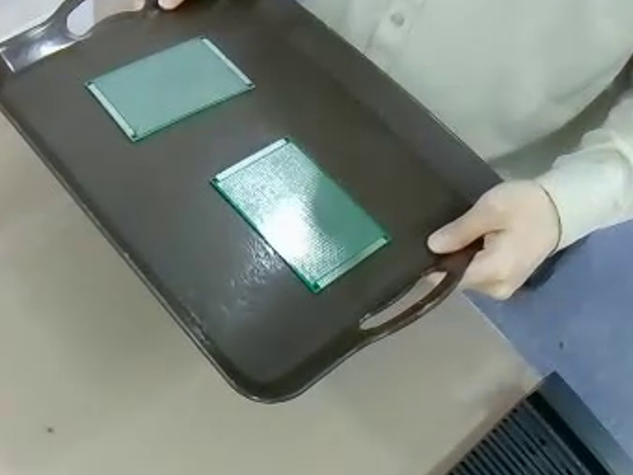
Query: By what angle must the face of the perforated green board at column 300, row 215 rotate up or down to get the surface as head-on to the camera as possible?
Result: Turn it down by 36 deg
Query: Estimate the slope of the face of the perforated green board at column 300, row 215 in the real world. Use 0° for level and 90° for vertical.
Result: 7 deg
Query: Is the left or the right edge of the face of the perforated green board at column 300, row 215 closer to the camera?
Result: The left edge
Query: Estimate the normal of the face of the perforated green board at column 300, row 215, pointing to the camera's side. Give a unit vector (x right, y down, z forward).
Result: x=0.20, y=-0.55, z=-0.81
